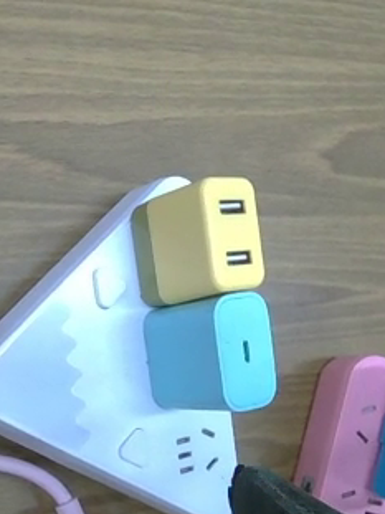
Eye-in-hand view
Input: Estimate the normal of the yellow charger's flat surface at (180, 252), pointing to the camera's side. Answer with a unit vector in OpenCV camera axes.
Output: x=-0.74, y=0.06, z=-0.67
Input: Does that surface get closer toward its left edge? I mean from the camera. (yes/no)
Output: no
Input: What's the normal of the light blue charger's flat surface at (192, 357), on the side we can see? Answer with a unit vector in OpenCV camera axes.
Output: x=-0.73, y=0.04, z=-0.69
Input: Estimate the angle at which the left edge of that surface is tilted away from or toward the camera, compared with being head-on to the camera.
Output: 47 degrees away from the camera
